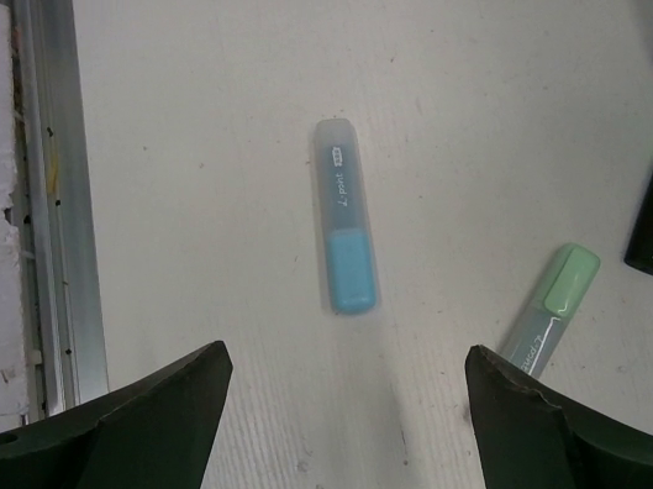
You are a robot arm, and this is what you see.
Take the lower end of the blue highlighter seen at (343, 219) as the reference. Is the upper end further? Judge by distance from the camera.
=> yep
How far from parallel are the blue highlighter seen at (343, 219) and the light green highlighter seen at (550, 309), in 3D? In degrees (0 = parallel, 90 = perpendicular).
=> 40 deg
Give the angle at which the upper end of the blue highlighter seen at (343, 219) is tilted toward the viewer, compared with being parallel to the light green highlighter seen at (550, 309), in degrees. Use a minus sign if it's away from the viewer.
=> -13
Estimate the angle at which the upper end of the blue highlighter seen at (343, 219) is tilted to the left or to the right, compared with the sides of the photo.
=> left by 8 deg
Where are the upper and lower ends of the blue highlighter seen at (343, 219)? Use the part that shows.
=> (330, 119) and (356, 313)
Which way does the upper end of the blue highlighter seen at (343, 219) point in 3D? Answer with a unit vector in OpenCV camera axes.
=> x=-0.11, y=-0.91, z=0.39
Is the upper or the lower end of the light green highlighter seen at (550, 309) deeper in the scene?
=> upper
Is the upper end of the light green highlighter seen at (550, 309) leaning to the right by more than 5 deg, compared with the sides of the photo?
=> yep
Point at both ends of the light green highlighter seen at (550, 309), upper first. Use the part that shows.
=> (584, 248) and (517, 367)
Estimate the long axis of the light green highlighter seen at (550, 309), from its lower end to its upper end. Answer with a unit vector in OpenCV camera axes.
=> x=0.53, y=-0.83, z=0.16
